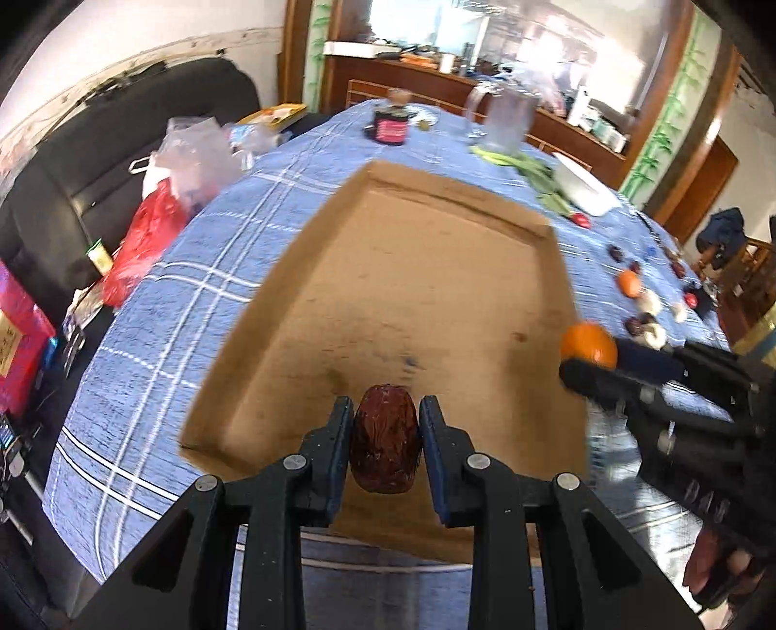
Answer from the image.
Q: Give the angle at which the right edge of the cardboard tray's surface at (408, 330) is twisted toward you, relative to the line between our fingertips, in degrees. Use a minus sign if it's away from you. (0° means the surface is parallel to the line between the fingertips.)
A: -9
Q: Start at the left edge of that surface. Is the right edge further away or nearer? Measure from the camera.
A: Further away
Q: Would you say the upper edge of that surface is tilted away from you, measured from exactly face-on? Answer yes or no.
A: Yes
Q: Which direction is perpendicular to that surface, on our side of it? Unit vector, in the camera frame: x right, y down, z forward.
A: x=0.17, y=-0.59, z=-0.79
